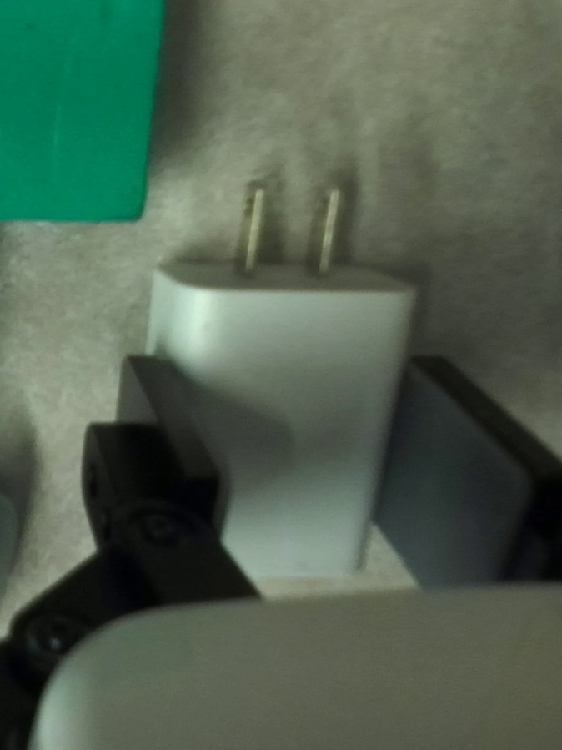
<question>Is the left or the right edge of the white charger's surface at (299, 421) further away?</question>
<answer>Right</answer>
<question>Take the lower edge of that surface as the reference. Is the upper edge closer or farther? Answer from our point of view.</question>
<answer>Closer</answer>
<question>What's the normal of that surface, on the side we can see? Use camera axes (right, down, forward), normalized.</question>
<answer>[0.34, 0.30, -0.89]</answer>
